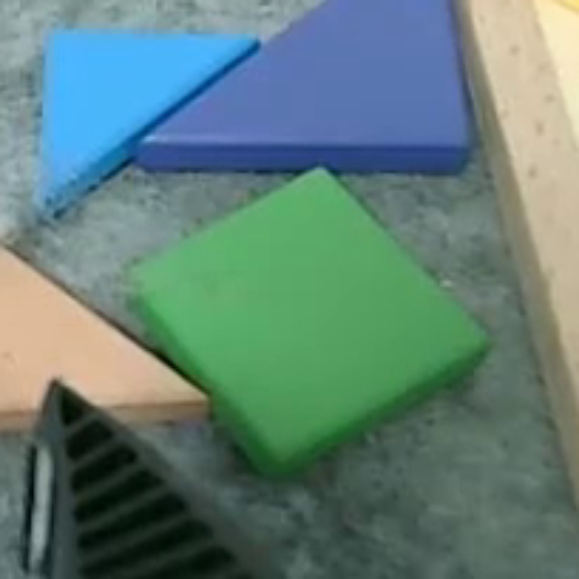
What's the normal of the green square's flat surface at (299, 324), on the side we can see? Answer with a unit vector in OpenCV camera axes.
x=0.20, y=-0.37, z=-0.91
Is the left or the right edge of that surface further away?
Right.
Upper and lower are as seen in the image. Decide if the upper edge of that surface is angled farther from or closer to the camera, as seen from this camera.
Farther.
